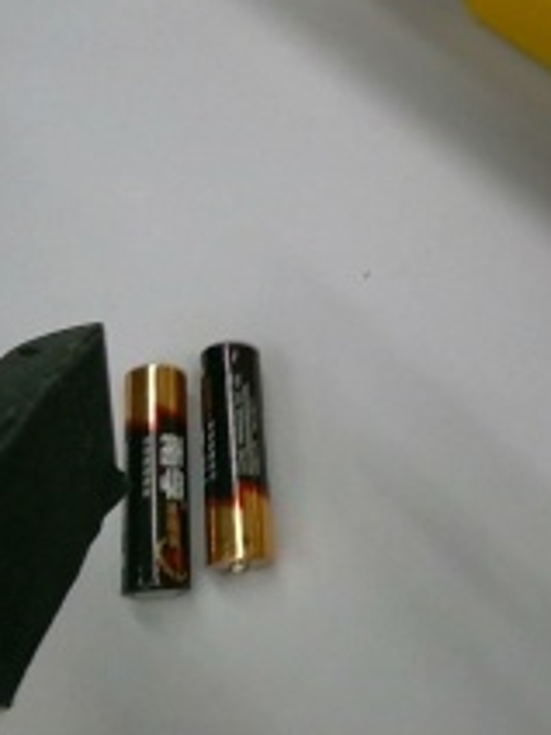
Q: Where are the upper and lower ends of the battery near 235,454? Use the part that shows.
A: 228,344 and 242,570
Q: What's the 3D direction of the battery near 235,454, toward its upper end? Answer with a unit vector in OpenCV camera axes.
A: [-0.08, -0.92, 0.38]
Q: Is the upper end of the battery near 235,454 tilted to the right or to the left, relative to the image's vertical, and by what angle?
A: 4° left
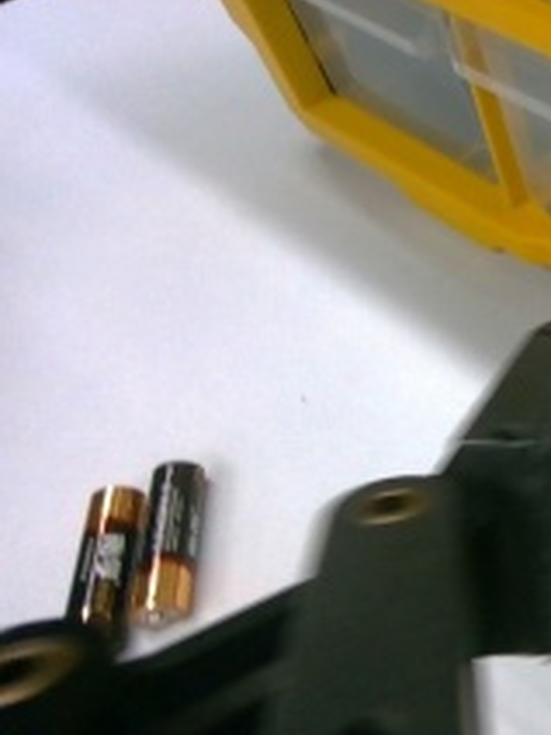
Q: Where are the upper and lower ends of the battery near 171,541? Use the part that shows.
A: 183,462 and 159,624
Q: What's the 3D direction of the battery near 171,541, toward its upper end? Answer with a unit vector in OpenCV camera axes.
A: [0.04, -0.81, 0.58]
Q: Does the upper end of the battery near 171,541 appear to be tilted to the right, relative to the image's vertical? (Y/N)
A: Y
